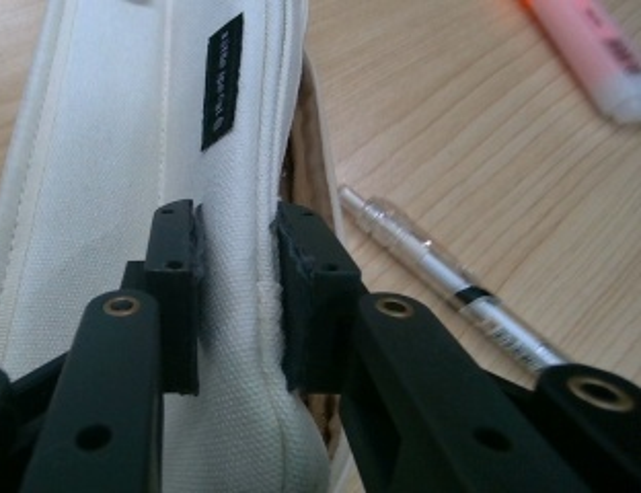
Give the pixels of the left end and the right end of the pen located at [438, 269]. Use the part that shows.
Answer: [342, 185] and [555, 372]
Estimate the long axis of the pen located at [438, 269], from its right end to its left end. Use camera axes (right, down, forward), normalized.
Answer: [-0.70, -0.69, 0.16]
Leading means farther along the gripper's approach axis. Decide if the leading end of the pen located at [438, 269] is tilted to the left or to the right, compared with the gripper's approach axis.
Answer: left
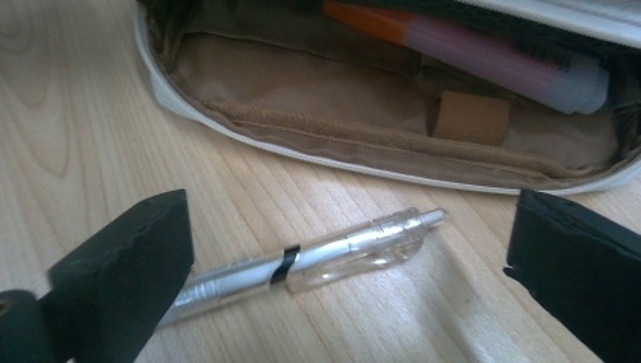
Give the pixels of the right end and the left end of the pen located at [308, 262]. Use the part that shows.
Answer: [448, 223] and [155, 304]
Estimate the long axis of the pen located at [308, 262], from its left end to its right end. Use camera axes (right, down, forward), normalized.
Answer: [0.96, -0.22, 0.20]
